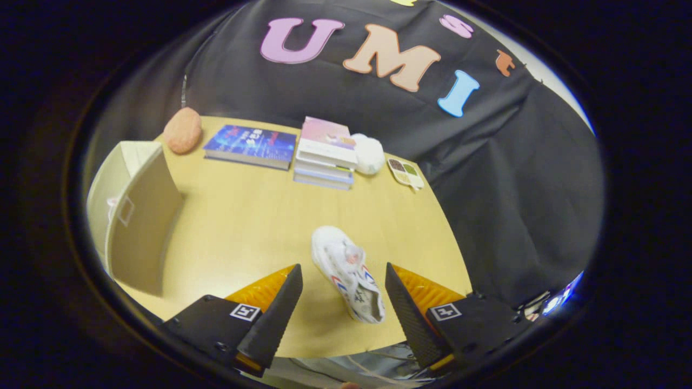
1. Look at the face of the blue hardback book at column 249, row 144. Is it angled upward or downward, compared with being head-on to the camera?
Up.
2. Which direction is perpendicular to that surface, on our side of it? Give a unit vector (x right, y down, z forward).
(0.39, -0.62, -0.68)
